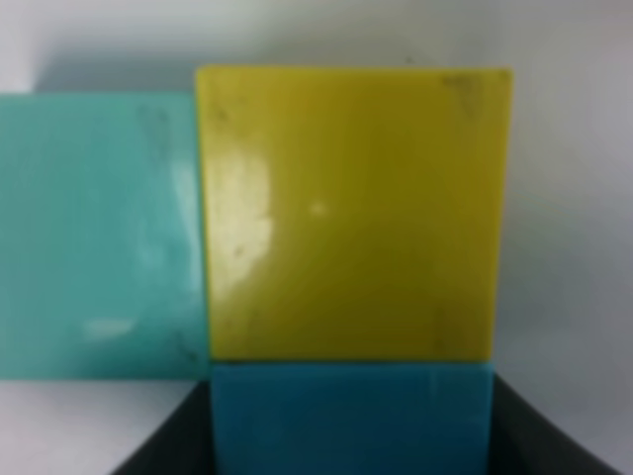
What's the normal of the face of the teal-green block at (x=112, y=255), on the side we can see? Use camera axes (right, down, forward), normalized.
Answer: [-0.20, 0.20, -0.96]
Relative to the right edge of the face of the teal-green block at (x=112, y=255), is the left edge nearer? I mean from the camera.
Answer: no
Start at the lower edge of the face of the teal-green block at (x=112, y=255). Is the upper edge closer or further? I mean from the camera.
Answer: closer
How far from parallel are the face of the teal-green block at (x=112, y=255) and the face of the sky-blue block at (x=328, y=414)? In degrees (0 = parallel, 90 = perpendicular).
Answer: 10°
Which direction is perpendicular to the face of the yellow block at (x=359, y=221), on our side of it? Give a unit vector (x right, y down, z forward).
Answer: [0.00, 0.21, -0.98]
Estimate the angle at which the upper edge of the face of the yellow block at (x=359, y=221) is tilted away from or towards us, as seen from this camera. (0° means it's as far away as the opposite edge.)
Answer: towards us by 10°
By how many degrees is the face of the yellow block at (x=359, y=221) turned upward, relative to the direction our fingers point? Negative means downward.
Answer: 10
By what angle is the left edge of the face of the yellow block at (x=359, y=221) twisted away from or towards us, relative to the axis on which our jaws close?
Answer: 0°
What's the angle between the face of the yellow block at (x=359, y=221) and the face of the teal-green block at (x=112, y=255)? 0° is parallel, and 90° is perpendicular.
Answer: 12°
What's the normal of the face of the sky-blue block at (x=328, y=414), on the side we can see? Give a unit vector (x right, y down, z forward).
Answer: [-0.03, 0.24, -0.97]
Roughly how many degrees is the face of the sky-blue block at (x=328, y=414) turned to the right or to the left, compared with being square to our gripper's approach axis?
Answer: to the left by 2°
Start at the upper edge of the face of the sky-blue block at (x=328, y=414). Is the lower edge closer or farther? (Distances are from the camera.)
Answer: farther
